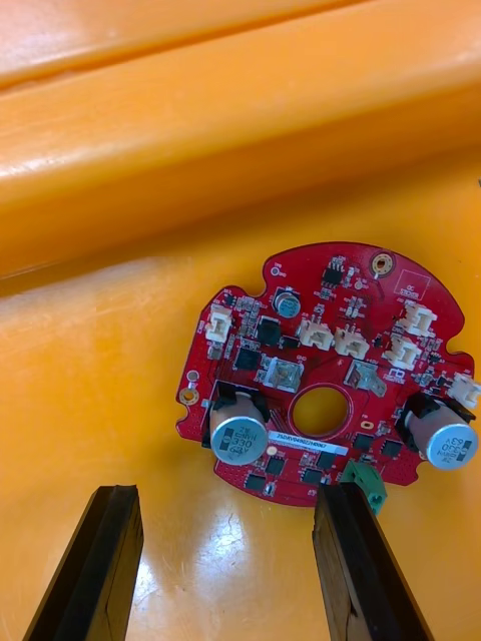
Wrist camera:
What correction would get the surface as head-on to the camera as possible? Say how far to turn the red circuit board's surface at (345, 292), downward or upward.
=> turn it 14° upward
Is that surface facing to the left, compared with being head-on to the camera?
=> no
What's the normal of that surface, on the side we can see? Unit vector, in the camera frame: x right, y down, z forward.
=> x=0.08, y=0.29, z=-0.95
